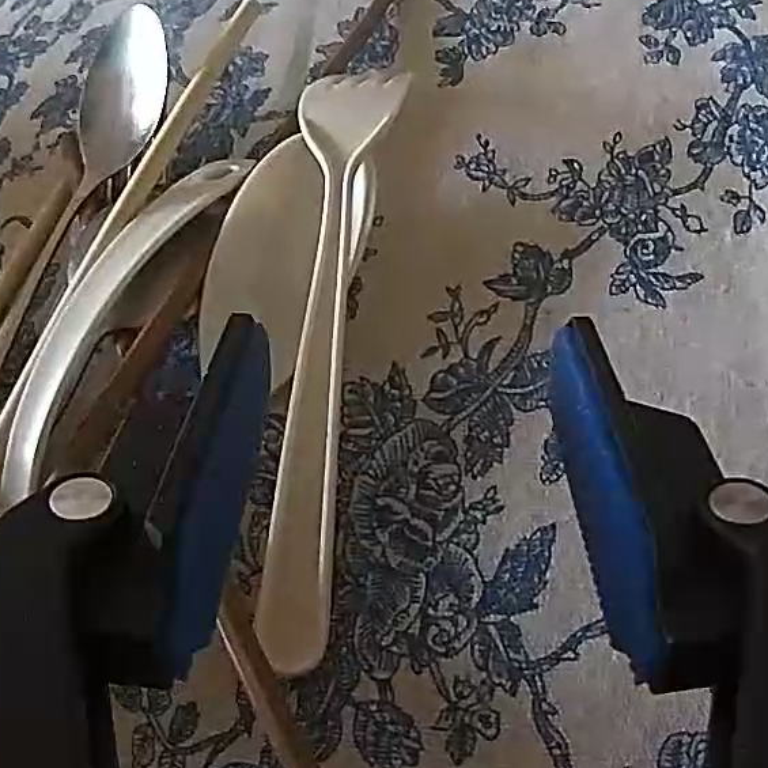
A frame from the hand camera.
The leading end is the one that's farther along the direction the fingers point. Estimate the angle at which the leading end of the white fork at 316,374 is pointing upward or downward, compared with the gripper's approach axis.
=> Up by 42 deg.
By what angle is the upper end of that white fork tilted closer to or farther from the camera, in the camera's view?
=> Farther by 19 deg.
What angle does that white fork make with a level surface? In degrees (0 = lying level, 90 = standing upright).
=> 9 deg.
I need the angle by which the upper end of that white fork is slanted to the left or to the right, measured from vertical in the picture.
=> Right by 6 deg.
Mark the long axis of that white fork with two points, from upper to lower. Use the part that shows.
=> 351,68 and 289,677
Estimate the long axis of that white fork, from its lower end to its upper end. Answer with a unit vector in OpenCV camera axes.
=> [0.07, -0.96, 0.27]
